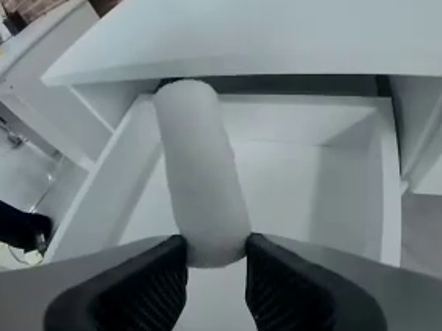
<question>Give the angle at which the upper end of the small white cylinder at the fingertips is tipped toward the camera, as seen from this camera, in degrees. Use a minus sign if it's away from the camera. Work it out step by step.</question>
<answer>Ends: upper 186,79; lower 220,267
Axis, lower to upper (right, down, forward): (-0.19, -0.98, 0.00)
Result: 0</answer>
